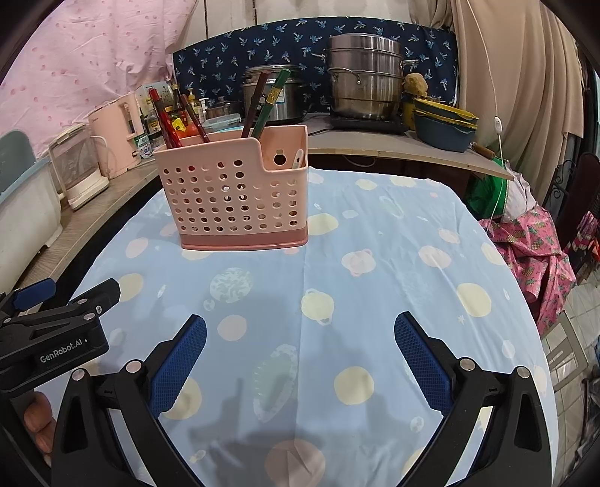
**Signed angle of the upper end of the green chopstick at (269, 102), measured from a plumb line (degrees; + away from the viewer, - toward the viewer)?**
-3

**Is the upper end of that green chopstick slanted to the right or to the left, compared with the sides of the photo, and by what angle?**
25° to the right.

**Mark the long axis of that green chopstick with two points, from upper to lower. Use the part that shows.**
(286, 69) and (254, 137)

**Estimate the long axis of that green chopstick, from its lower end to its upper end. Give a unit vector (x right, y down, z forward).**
[0.43, -0.70, -0.57]

